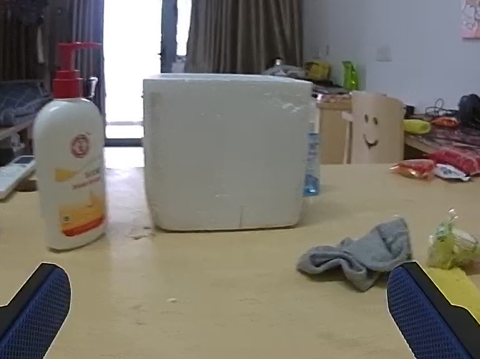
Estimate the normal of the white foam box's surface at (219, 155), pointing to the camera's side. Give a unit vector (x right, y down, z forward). (0.18, 0.31, -0.93)
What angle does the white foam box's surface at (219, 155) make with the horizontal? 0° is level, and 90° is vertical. 90 deg
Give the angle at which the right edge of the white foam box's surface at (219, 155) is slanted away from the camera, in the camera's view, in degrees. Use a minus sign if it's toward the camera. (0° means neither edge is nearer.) 8
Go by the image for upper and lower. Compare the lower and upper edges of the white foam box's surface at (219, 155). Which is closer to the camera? upper
